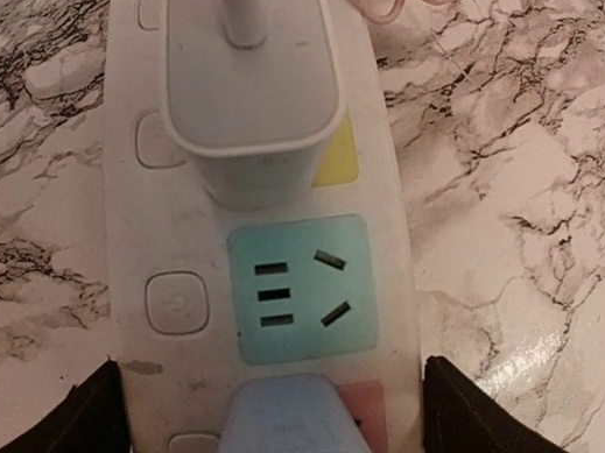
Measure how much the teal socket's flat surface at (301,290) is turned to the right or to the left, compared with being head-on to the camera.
4° to the right
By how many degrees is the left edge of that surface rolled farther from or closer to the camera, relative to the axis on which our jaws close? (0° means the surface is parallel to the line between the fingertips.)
1° closer to the camera
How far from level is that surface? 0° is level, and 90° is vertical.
3°
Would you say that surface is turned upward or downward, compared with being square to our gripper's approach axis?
Upward
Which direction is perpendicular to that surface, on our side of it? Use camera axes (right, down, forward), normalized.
x=0.08, y=-0.08, z=-0.99
